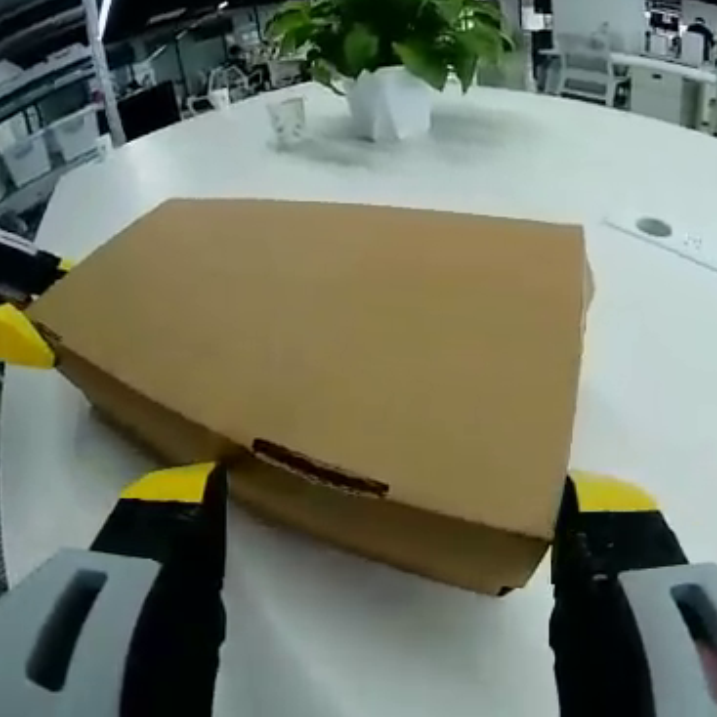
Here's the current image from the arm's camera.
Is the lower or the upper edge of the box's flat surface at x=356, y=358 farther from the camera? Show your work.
Normal (right, down, forward): [-0.17, -0.70, -0.70]
Result: the upper edge

